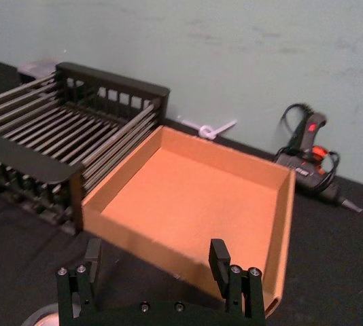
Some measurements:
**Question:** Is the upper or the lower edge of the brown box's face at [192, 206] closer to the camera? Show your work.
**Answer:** Normal (right, down, forward): x=0.15, y=-0.80, z=-0.58
Result: lower

